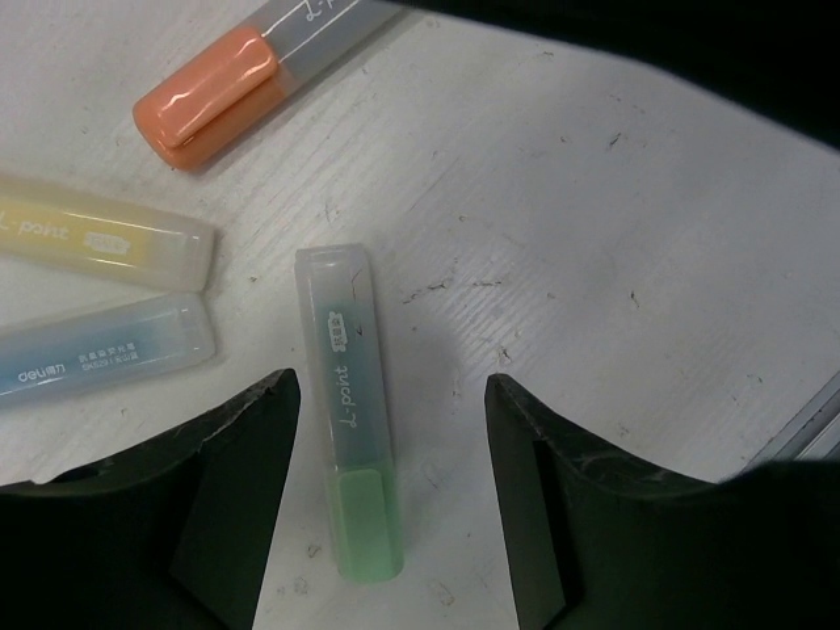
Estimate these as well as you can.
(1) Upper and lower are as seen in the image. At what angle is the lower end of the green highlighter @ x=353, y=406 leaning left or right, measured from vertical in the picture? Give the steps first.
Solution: Ends: lower x=377, y=582; upper x=331, y=245
Result: 8° right
